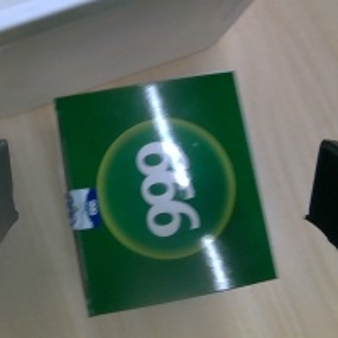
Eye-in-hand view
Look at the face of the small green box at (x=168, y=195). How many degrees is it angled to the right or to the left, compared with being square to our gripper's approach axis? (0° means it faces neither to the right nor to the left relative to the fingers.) To the right by 1°.
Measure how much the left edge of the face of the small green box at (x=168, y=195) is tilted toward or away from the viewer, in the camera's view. Toward the viewer by 7°.
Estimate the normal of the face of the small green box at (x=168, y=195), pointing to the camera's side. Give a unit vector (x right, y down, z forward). x=0.12, y=-0.04, z=-0.99
